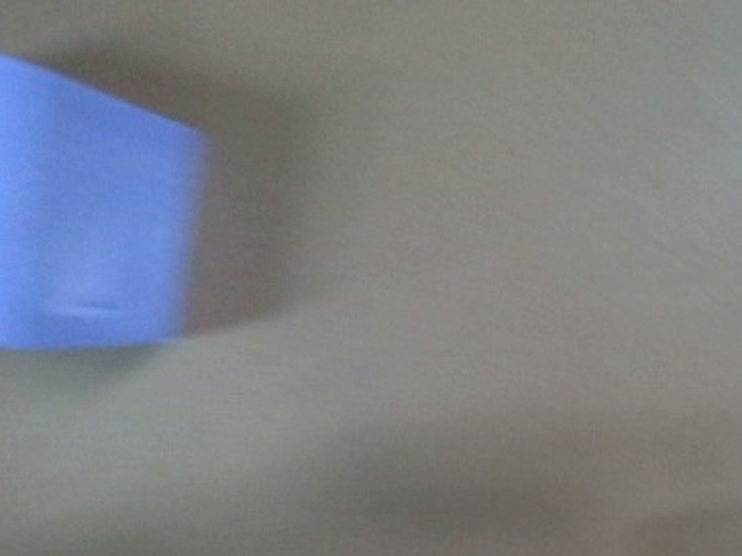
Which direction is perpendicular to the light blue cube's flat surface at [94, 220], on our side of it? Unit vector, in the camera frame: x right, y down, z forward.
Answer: x=0.92, y=0.20, z=-0.33
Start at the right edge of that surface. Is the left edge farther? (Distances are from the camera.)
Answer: no
